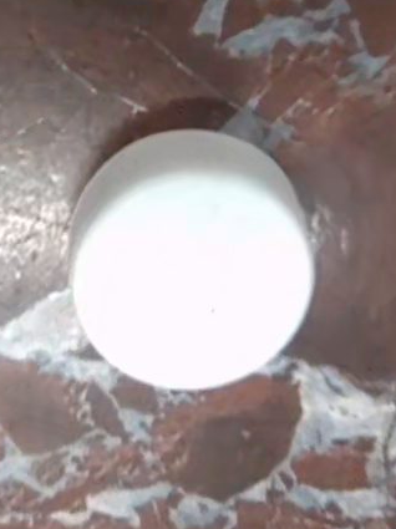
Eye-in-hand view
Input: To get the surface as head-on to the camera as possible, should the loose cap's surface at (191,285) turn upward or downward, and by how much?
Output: turn it 32 degrees up
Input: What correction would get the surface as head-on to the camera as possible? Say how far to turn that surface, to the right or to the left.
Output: turn it 5 degrees left
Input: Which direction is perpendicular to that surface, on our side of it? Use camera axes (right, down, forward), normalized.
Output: x=0.08, y=0.51, z=-0.86
